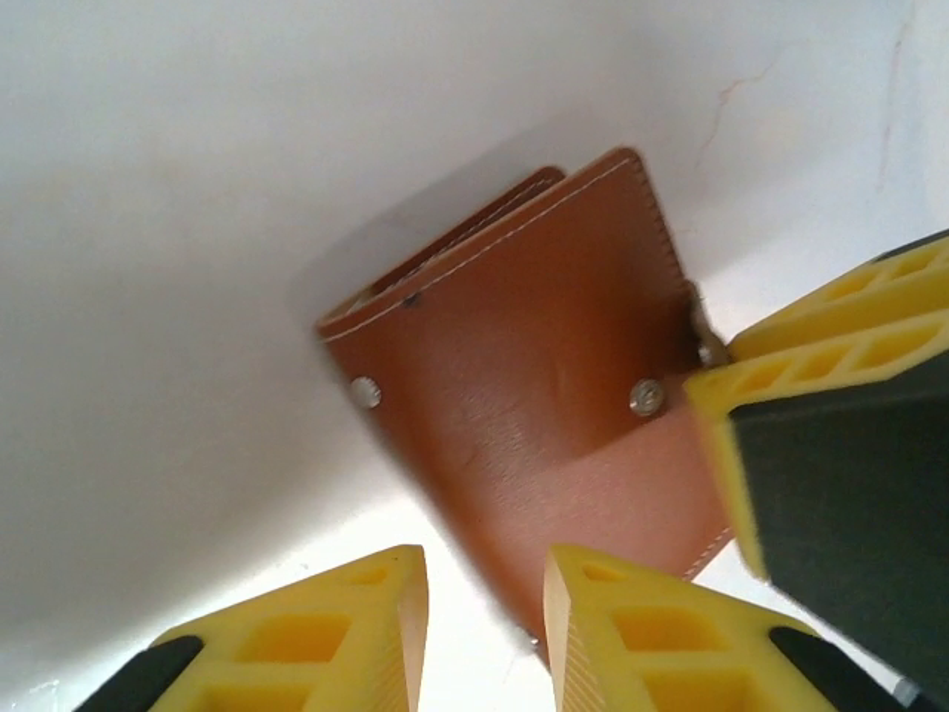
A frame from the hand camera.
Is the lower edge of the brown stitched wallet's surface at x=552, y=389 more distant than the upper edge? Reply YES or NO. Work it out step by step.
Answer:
Normal (right, down, forward): [0.36, 0.13, -0.92]
Result: YES
